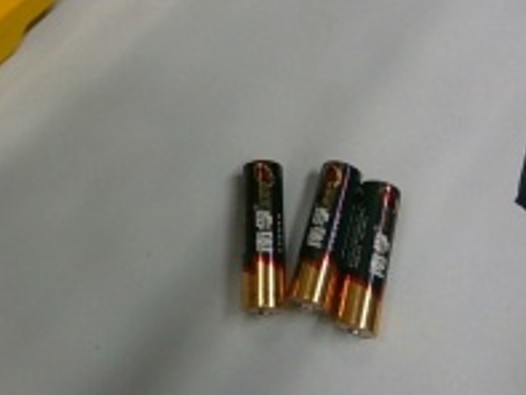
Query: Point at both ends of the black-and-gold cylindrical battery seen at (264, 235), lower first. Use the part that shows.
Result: (264, 313) and (264, 161)
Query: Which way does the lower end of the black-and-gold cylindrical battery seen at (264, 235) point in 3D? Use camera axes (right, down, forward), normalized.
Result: [-0.01, 0.97, -0.26]
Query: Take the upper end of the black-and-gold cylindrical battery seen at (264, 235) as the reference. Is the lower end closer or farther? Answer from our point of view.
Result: Closer
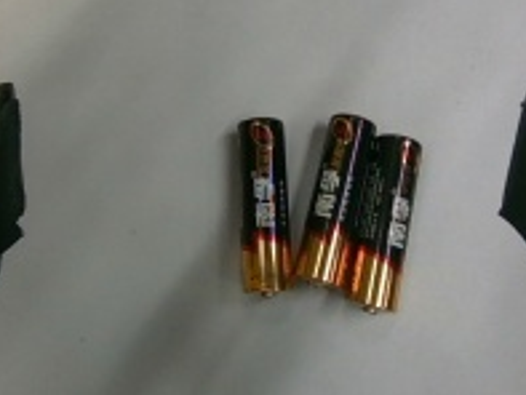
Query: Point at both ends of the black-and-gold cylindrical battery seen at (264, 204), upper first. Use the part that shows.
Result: (262, 118) and (266, 294)
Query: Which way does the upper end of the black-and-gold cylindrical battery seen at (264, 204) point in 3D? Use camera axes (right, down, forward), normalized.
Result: [-0.02, -0.99, 0.11]
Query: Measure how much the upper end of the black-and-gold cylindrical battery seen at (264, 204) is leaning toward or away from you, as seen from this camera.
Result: 6° away
